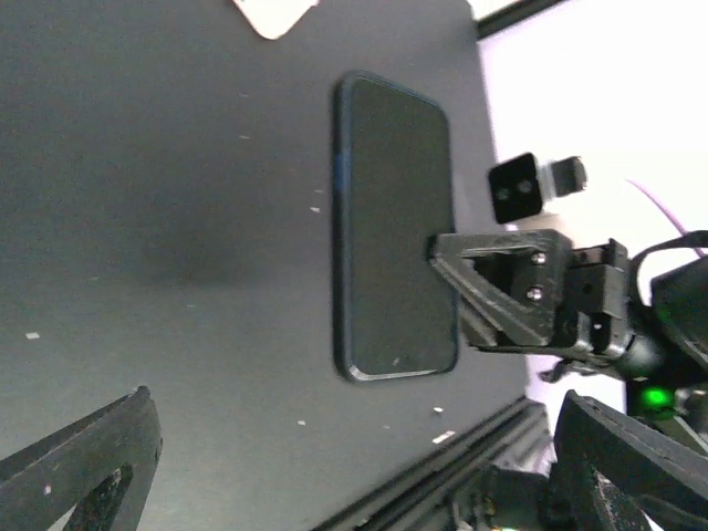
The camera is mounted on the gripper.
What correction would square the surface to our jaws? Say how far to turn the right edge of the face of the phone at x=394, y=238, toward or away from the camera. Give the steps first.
Normal (right, down, forward): [0.65, -0.13, -0.75]
Line between the fingertips: [1.00, 0.00, -0.02]
Result: turn it toward the camera by 41°
